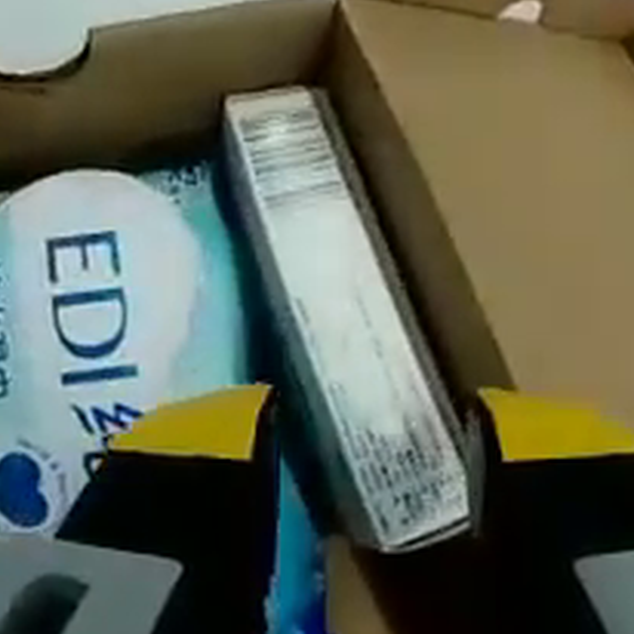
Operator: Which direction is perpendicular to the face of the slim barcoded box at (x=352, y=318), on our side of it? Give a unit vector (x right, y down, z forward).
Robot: [0.14, -0.24, -0.96]
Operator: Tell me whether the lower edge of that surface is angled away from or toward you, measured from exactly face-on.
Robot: Toward me
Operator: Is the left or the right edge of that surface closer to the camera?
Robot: The left edge
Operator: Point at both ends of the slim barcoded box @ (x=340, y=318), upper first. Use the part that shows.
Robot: (x=259, y=87) and (x=428, y=542)
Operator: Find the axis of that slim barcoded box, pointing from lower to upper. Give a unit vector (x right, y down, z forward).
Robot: [-0.32, -0.93, 0.18]
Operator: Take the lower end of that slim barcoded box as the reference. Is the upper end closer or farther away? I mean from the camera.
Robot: Farther away
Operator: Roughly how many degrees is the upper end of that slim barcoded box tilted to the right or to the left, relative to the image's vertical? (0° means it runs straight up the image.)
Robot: To the left by 20 degrees
